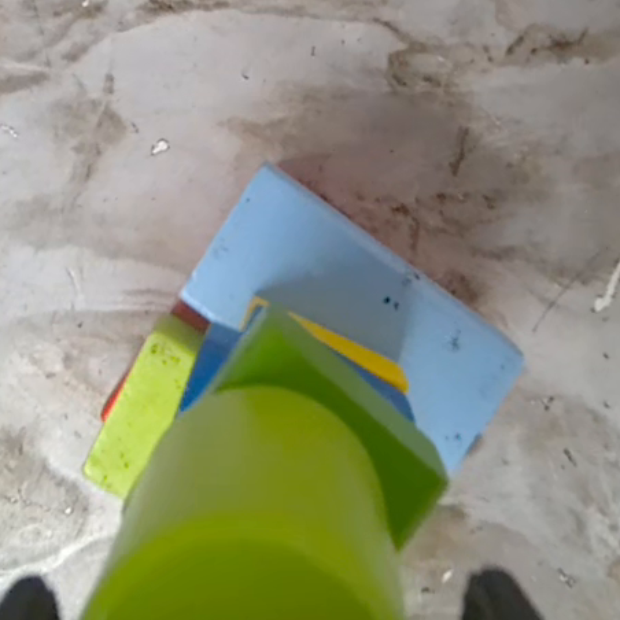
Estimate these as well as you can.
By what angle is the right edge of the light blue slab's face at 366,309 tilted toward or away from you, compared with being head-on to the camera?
Away by 5 degrees.
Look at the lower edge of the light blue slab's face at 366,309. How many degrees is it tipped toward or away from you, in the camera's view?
Away by 11 degrees.
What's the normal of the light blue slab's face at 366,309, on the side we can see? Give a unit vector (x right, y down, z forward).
x=0.02, y=0.19, z=-0.98
